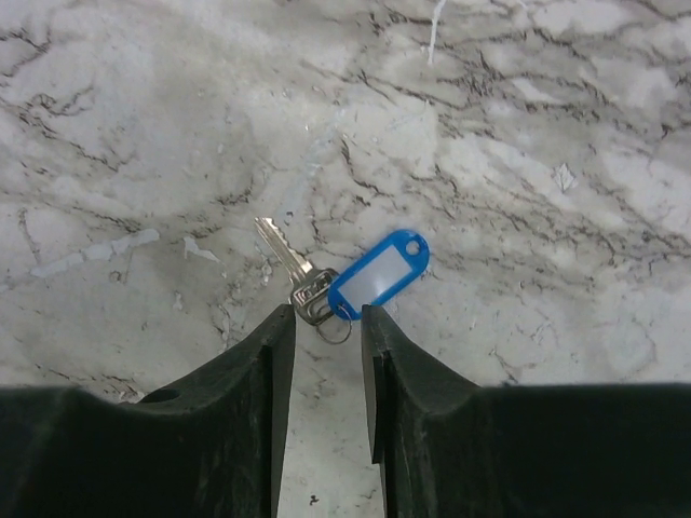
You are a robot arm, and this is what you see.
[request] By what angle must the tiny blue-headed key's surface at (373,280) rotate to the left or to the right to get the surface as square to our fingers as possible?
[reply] turn it 1 deg left
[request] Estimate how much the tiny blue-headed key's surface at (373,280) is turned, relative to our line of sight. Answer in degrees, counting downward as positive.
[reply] 16
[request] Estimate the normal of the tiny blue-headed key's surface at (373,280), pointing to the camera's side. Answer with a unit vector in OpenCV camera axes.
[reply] [0.03, 0.23, -0.97]
